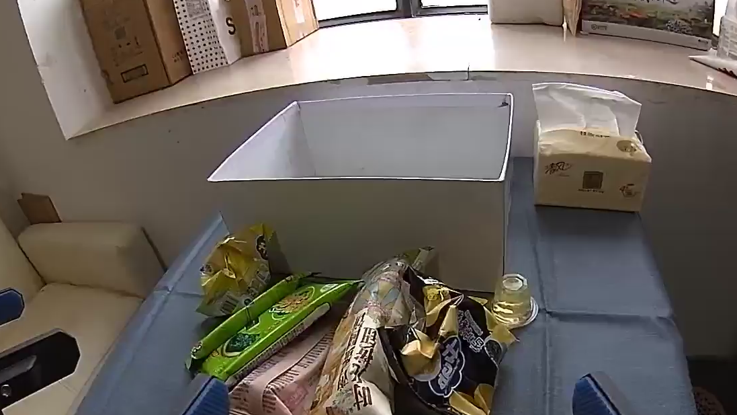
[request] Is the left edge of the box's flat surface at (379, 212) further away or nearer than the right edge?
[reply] further away
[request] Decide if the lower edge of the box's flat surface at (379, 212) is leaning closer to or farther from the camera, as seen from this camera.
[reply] farther
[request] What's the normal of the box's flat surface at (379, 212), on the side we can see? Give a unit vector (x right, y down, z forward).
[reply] x=-0.30, y=0.57, z=-0.76
